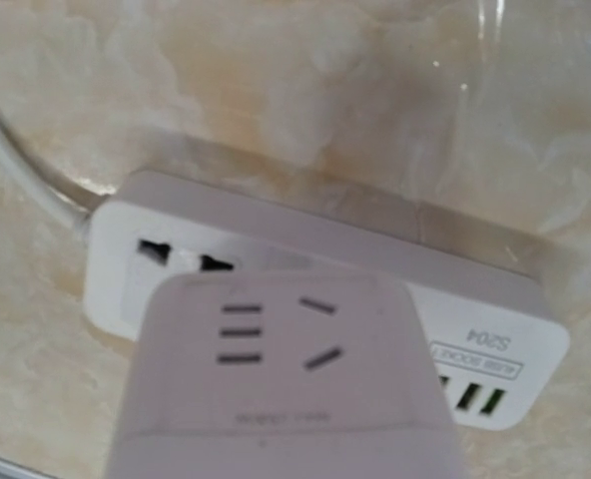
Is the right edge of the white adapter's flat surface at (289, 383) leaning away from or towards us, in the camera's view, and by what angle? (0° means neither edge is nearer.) 4° away.
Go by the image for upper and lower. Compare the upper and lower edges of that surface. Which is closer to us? Lower.
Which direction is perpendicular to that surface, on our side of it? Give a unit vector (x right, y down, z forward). [0.05, -0.85, -0.52]
